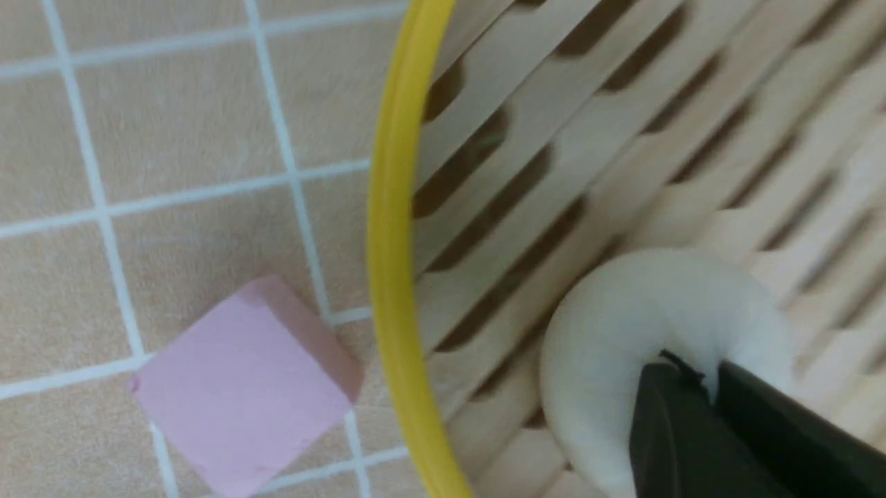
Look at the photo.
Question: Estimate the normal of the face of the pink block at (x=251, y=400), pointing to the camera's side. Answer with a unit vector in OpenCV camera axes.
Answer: x=-0.02, y=-0.06, z=-1.00

